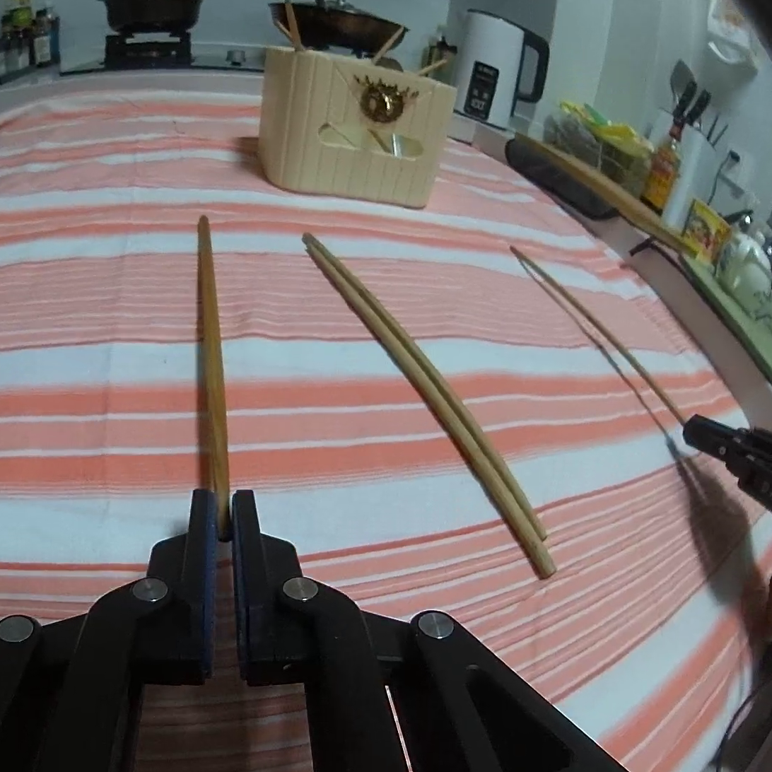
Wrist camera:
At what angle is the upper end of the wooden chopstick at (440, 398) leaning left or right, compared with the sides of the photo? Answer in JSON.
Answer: {"direction": "left", "degrees": 37}
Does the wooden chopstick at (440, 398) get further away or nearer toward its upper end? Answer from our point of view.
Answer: Further away.
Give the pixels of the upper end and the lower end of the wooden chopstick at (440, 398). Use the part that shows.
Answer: (303, 236) and (553, 574)
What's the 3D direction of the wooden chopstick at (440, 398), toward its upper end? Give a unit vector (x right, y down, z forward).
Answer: (-0.52, -0.71, 0.47)
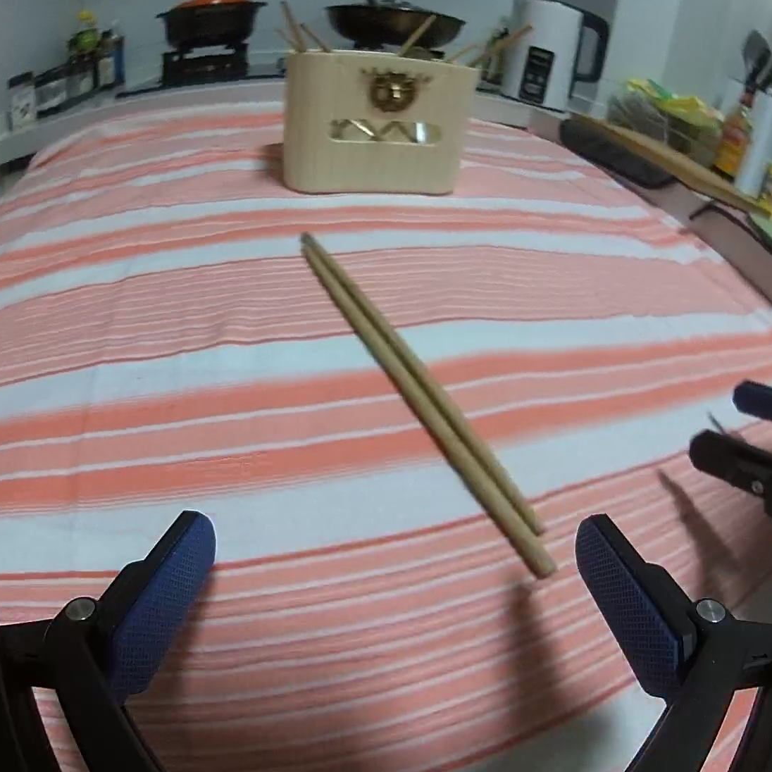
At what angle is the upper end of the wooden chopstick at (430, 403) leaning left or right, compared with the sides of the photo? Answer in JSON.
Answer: {"direction": "left", "degrees": 37}
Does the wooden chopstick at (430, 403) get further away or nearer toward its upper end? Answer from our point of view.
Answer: Further away.
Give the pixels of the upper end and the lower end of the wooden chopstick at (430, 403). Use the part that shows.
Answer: (302, 236) and (554, 572)
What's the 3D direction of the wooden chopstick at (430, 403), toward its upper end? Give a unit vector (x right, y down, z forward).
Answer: (-0.46, -0.67, 0.58)
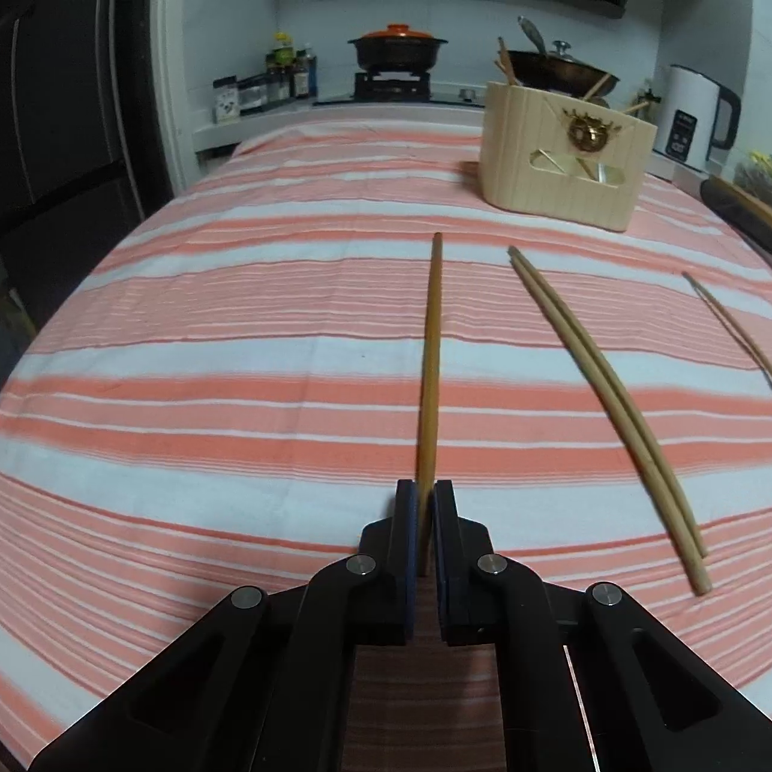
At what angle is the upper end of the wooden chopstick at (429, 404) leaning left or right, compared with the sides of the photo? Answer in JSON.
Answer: {"direction": "right", "degrees": 3}
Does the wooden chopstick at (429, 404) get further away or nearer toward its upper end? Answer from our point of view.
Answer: Further away.
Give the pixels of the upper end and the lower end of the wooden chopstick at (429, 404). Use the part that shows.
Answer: (437, 232) and (419, 576)
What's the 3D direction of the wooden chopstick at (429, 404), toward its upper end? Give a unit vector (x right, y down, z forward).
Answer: (0.12, -0.74, 0.66)
